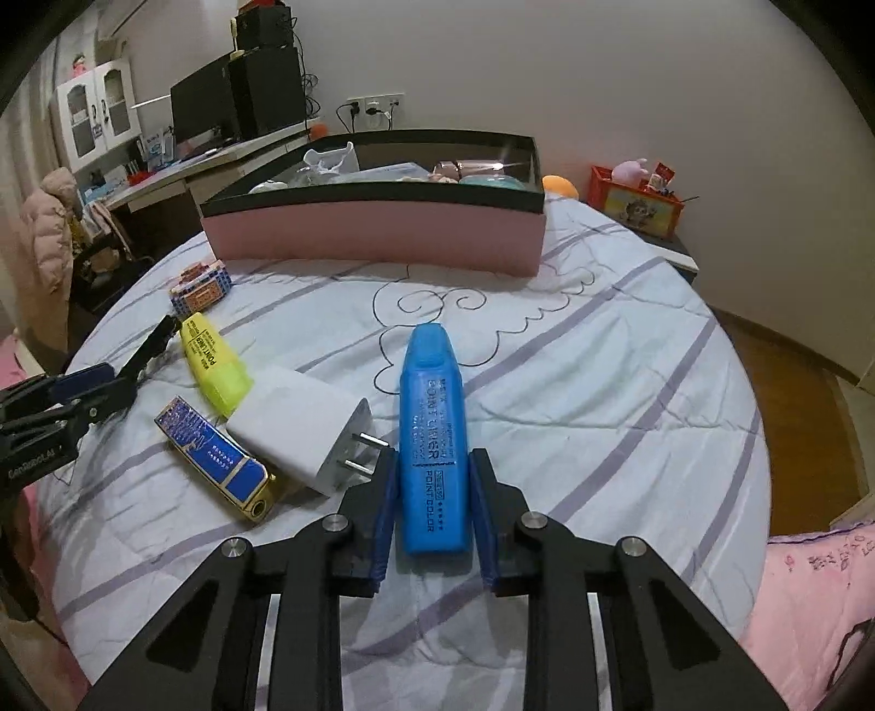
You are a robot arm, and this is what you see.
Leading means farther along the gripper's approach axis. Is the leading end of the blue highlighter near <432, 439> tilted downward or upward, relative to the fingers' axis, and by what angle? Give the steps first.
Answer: Ends: upper <427, 323>; lower <438, 553>
Axis, lower to upper (right, down, forward): x=-0.05, y=-0.81, z=0.59
Fingers: x=-0.02, y=-0.20, z=0.98
Result: 42 deg upward
